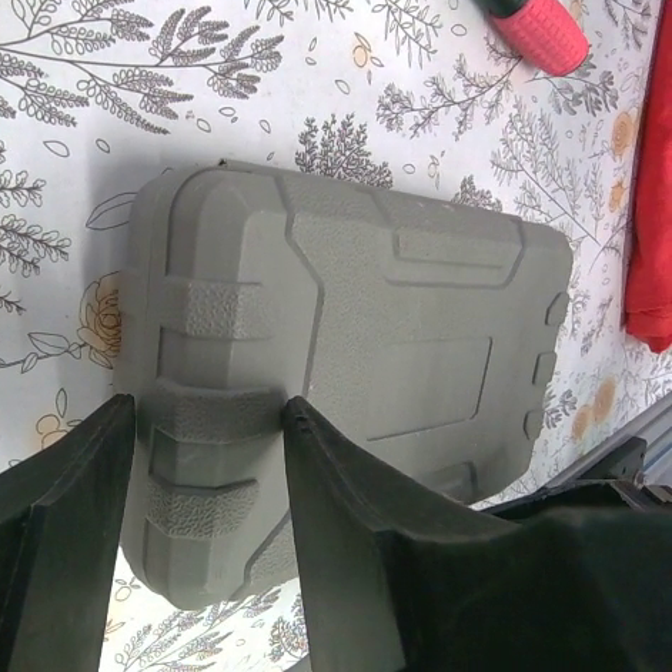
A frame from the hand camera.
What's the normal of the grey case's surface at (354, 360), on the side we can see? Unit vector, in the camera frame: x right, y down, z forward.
x=0.73, y=0.21, z=-0.65
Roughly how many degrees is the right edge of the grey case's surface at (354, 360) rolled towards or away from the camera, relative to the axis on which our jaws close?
away by 35°
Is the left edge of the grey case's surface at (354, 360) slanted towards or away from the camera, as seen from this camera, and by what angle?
towards by 51°
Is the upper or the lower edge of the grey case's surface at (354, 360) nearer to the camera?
upper
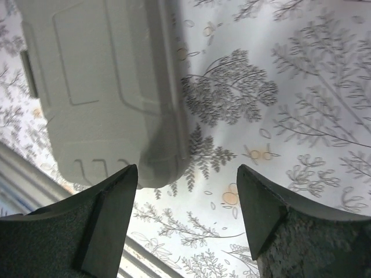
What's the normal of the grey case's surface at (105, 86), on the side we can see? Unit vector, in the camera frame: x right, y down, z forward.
x=-0.42, y=0.21, z=-0.88
